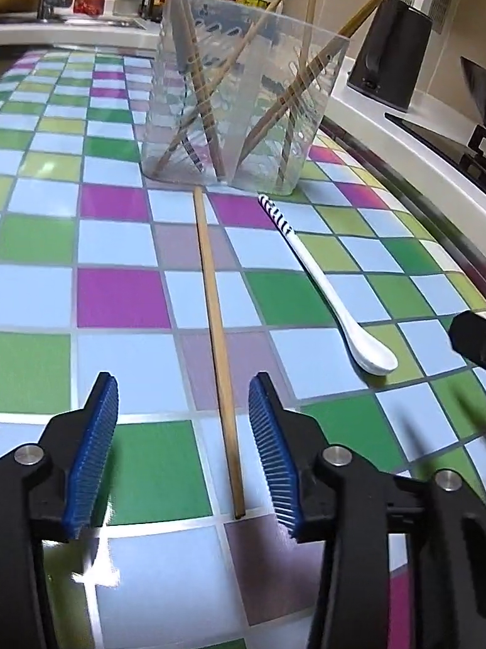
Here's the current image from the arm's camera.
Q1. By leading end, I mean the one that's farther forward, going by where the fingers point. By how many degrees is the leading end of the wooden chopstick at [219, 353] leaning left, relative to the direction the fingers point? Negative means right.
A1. 3

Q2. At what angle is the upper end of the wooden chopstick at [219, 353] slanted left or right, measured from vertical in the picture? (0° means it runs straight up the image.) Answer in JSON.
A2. {"direction": "left", "degrees": 7}

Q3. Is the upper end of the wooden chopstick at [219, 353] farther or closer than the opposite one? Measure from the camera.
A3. Farther

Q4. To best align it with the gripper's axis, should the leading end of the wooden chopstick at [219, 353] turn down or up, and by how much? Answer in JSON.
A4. {"turn": "down", "degrees": 27}

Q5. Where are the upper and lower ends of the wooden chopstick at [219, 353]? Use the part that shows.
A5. [196, 186] and [239, 518]

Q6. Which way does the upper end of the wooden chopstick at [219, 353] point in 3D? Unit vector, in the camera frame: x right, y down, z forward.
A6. [-0.15, -0.75, 0.64]

